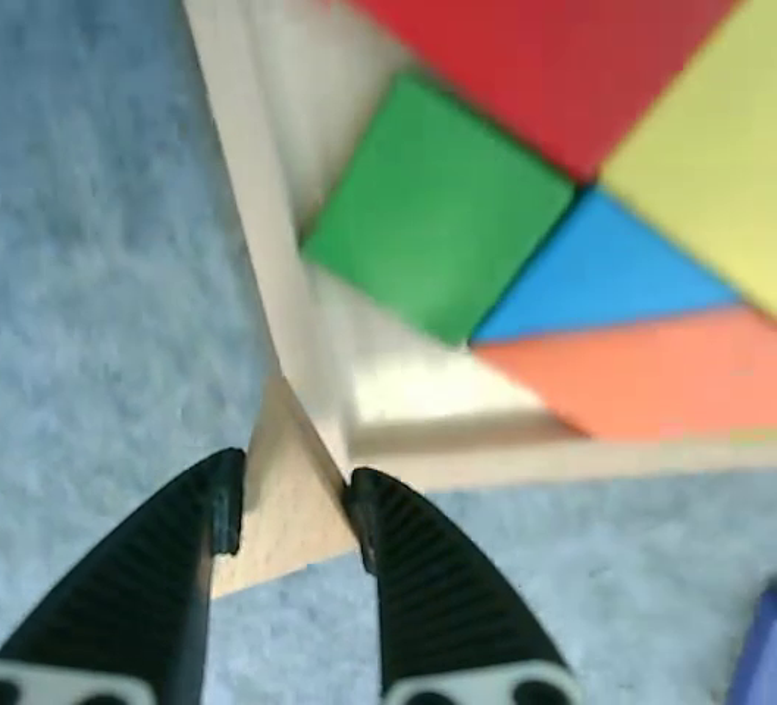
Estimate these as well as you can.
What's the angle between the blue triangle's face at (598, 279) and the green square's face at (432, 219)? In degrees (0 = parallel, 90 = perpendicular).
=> 1°
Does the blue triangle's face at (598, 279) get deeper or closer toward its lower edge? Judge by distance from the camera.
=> deeper
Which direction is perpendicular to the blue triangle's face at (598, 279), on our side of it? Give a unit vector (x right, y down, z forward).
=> [-0.04, 0.47, -0.88]
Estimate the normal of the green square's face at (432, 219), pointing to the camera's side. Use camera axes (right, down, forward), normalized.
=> [-0.06, 0.46, -0.89]
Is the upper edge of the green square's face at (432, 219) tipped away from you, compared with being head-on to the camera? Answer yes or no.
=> no
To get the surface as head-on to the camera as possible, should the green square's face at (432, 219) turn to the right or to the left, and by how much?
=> 0°
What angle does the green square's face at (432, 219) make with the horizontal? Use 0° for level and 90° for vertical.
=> 0°
